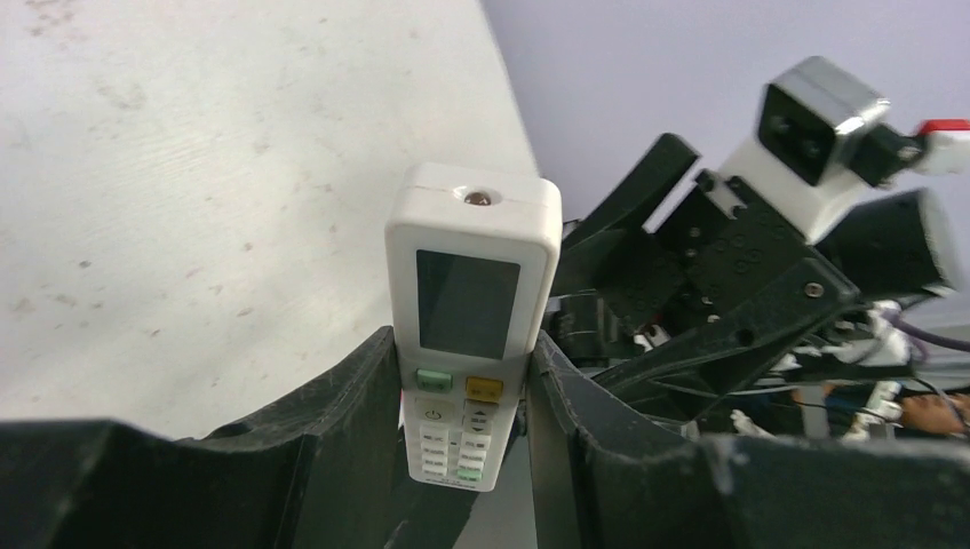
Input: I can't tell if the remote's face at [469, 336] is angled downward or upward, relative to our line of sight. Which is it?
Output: downward
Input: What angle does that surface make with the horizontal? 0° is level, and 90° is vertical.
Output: 81°
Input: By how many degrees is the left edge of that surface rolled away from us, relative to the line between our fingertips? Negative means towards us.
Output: 7
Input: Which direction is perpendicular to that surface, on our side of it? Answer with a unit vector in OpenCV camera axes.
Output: [-0.13, 0.71, -0.69]
